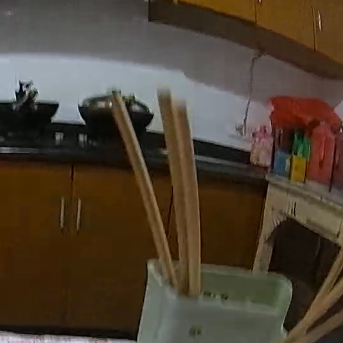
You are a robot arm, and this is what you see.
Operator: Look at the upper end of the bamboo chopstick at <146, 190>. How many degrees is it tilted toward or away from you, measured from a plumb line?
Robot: 7° toward me
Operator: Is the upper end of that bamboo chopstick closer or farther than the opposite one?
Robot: Closer
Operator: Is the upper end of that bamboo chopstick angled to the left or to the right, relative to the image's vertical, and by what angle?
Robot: 17° to the left
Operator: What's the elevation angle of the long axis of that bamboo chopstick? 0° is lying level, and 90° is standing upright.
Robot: 66°
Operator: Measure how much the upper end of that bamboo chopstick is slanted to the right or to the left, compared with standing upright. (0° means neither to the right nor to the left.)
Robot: 23° to the left
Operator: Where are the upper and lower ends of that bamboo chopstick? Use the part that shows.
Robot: <111, 92> and <173, 291>
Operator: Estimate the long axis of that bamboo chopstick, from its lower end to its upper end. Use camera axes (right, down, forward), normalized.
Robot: x=-0.24, y=-0.95, z=-0.21
